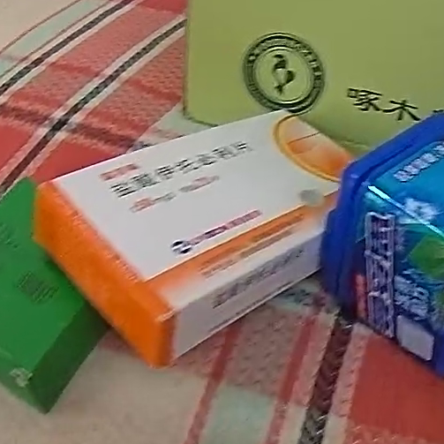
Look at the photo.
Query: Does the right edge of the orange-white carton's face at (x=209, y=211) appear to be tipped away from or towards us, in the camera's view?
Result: away
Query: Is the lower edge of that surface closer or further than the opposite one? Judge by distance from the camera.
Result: closer
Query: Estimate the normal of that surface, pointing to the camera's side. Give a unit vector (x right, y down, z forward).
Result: (0.18, -0.79, -0.59)
